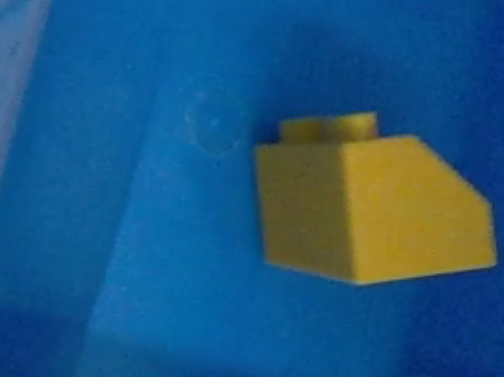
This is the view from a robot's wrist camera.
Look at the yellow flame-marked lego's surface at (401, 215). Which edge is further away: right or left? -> right
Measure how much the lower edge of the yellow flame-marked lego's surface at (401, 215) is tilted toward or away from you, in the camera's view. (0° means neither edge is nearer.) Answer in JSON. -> {"direction": "away", "degrees": 5}
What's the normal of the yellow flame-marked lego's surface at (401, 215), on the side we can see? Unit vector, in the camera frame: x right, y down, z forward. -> (0.51, 0.04, -0.86)
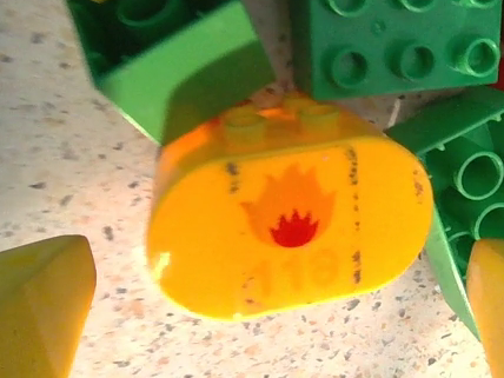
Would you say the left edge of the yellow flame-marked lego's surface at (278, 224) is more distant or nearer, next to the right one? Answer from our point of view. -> nearer
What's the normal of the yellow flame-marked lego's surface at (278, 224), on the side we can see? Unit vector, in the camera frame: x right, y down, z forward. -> (0.14, 0.39, -0.91)
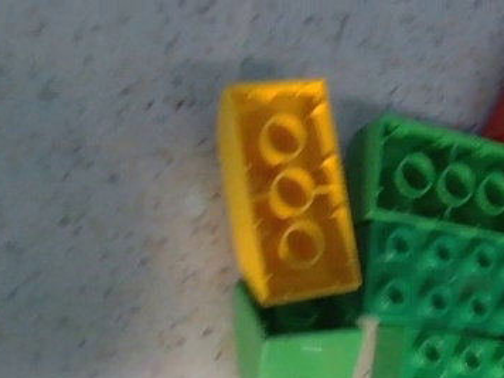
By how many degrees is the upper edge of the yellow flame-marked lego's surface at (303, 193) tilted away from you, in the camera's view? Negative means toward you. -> 14
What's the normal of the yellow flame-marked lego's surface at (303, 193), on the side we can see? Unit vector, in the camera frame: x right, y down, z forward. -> (0.25, -0.24, -0.94)
